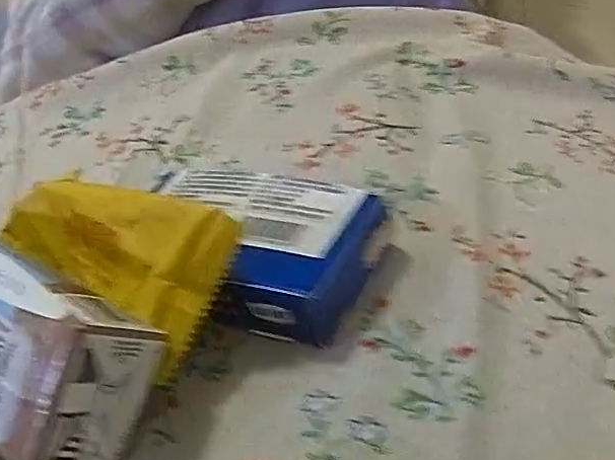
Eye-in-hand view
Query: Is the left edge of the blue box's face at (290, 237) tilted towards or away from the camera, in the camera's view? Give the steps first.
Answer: Normal (right, down, forward): (-0.15, -0.76, -0.63)
Result: away from the camera
